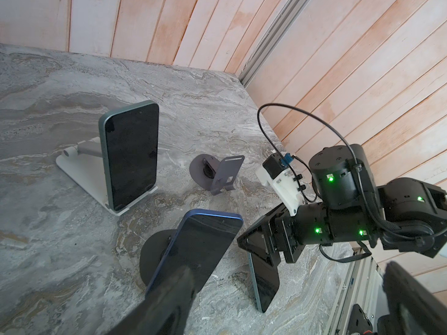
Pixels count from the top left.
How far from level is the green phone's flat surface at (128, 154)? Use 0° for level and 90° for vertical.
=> 69 degrees
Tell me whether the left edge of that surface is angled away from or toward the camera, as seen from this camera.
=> Toward
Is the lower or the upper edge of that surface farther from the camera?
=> Lower
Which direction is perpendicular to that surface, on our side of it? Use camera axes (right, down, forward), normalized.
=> [0.82, 0.48, -0.31]
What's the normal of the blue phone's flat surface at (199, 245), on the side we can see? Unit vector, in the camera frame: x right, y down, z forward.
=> [0.19, 0.58, -0.79]
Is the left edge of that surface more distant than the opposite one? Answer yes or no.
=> No
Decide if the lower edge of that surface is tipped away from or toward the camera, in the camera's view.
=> Away
